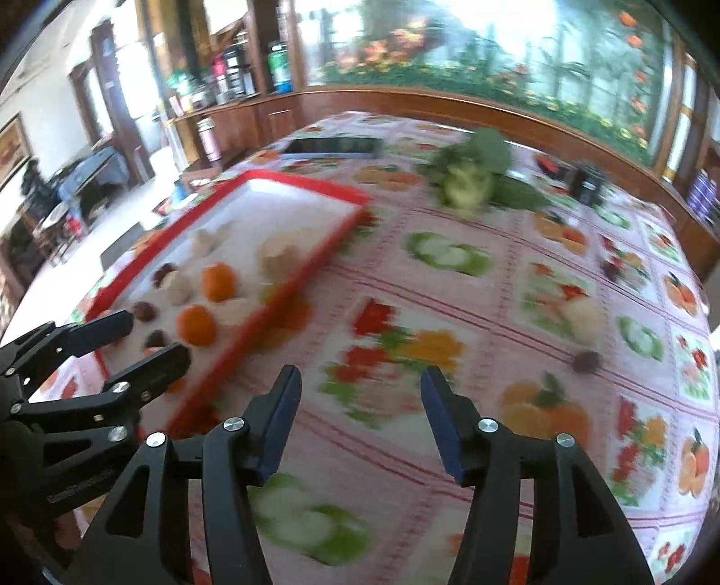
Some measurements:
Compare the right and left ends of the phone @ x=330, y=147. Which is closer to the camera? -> Right
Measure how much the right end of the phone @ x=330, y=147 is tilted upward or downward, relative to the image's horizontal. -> 0 deg
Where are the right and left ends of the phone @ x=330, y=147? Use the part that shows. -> x=382, y=148 and x=279, y=149
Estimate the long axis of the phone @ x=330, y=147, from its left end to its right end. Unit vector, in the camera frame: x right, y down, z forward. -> [0.99, 0.11, -0.13]
